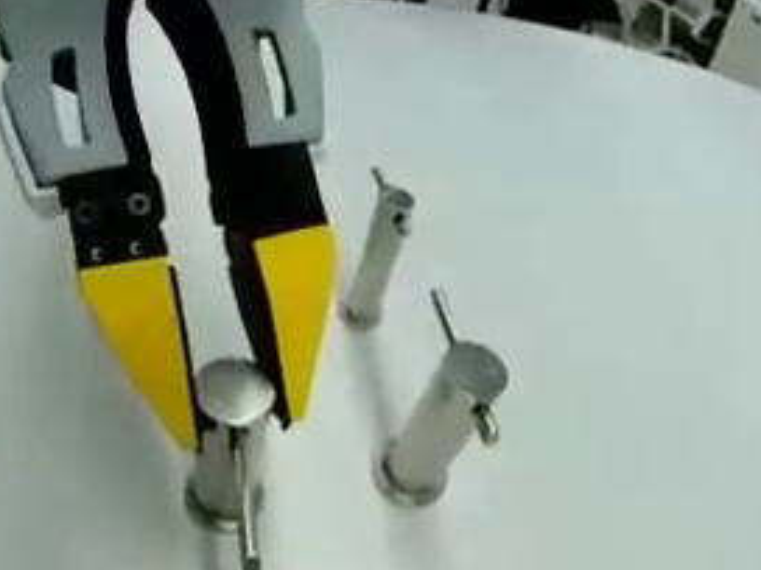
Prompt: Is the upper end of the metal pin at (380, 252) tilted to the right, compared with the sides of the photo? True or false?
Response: True.

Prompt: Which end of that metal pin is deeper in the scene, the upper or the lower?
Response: Lower.

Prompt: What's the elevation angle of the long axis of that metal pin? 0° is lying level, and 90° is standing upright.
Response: 89 degrees.

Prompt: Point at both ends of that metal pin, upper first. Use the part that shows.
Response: (403, 177) and (354, 327)

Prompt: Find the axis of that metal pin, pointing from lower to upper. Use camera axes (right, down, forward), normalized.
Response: x=0.25, y=-0.69, z=-0.68

